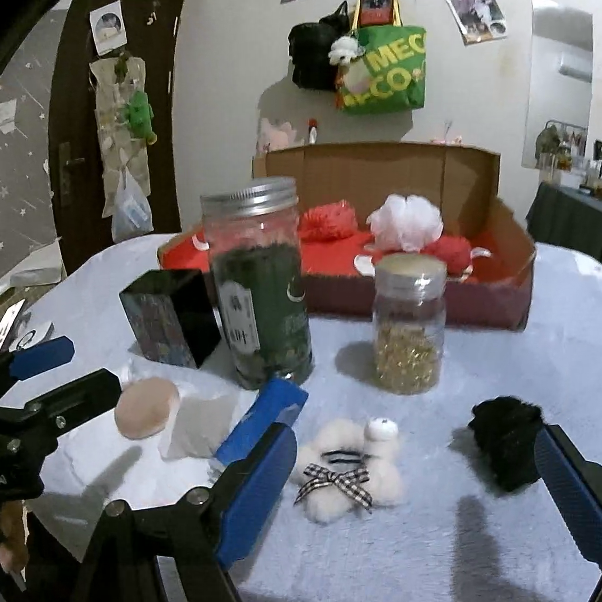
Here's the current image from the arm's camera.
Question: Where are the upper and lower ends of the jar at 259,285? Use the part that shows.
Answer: 249,181 and 280,388

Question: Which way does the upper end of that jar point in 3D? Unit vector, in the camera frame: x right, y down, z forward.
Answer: [-0.11, -0.91, -0.41]

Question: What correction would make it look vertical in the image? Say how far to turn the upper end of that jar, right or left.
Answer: turn it right by 8 deg

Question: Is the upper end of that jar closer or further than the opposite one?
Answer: closer

